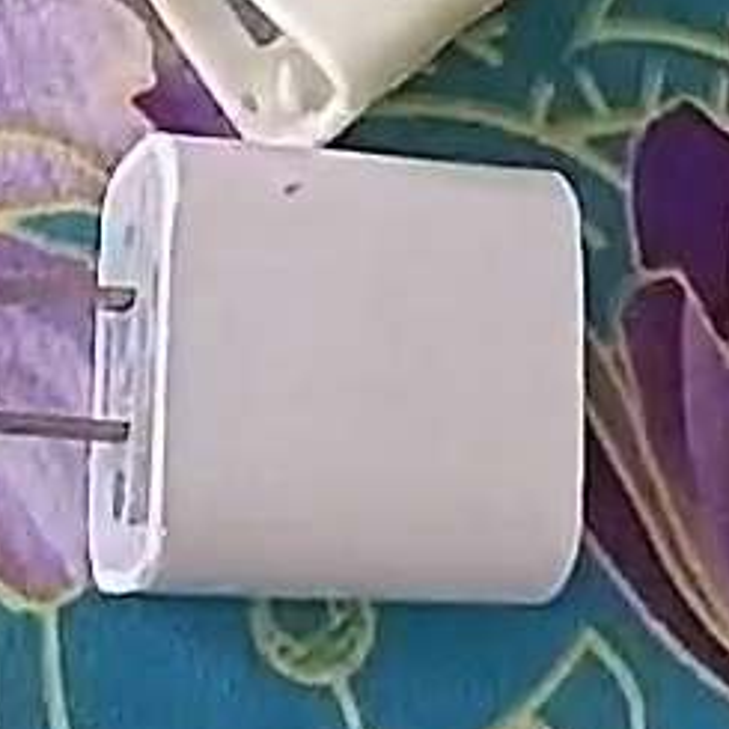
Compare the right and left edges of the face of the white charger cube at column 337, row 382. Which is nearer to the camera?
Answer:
Left
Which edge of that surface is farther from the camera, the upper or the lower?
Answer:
Upper
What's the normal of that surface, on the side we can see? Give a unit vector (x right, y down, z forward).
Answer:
[0.35, -0.15, -0.92]
